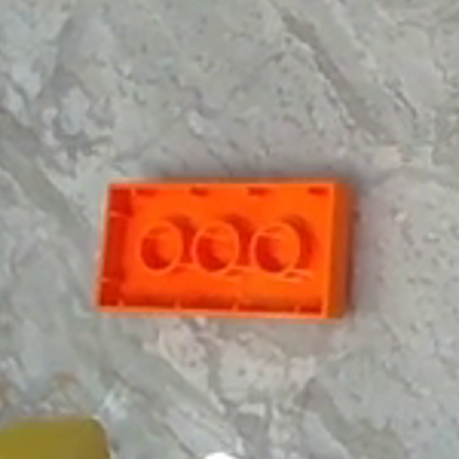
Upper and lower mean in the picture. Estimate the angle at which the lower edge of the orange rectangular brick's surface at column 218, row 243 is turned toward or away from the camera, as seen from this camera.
Toward the camera by 6°
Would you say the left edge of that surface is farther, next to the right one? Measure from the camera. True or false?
True
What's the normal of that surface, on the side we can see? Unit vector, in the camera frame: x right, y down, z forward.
x=-0.53, y=-0.09, z=-0.84
